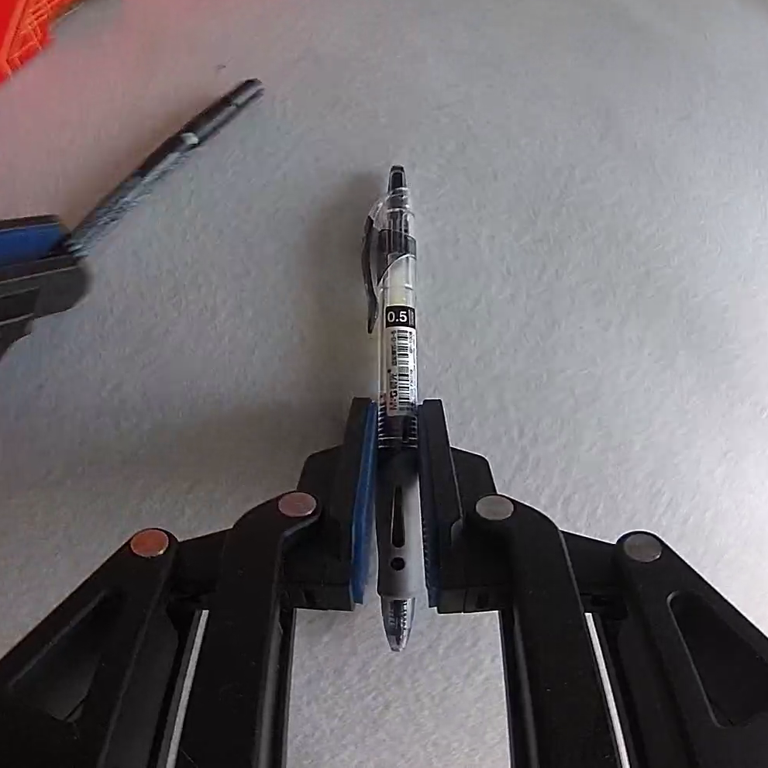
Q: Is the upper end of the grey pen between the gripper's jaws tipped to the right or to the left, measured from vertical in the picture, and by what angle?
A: To the left by 2 degrees
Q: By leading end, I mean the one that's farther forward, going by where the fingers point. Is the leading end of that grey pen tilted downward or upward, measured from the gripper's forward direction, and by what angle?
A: Upward by 48 degrees
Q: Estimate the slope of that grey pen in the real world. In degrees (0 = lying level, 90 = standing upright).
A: 8 degrees
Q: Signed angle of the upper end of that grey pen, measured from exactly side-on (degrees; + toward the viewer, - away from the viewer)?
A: -18
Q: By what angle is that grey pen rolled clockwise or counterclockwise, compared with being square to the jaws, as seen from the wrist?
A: Counterclockwise by 2 degrees
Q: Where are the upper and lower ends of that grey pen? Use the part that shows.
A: (388, 166) and (402, 651)
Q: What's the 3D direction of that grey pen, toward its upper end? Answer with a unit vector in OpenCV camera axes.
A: [-0.02, -0.96, 0.28]
